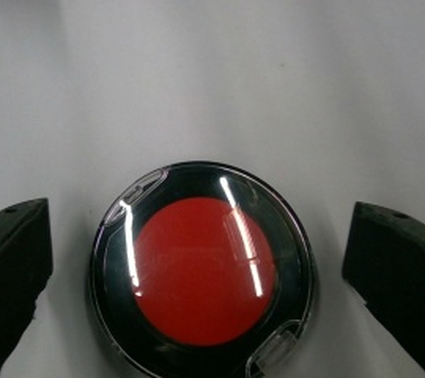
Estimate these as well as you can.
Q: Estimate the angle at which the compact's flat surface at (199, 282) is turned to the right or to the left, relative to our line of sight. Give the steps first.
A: Normal (right, down, forward): x=0.12, y=-0.25, z=-0.96
Result: to the right by 5 degrees
